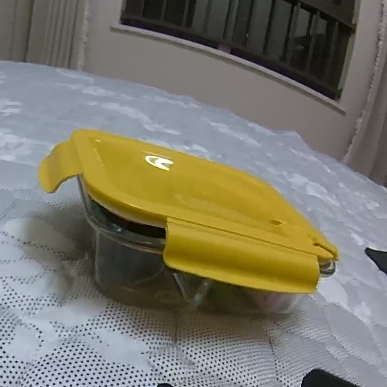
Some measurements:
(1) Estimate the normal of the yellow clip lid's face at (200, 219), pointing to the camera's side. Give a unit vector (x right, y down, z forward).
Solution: x=0.37, y=-0.88, z=-0.29
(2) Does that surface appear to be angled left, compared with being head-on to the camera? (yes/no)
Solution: no
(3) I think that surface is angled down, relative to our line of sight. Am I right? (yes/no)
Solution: no
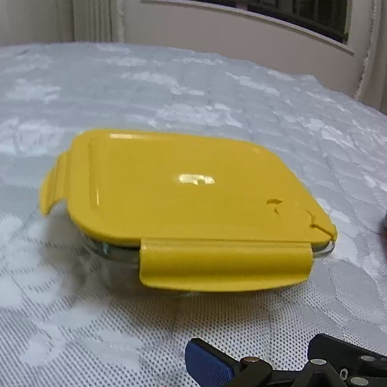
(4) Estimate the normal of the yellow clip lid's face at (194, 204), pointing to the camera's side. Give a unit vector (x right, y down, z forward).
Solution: x=0.22, y=-0.82, z=-0.53
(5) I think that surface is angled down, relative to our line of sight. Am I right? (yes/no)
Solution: no
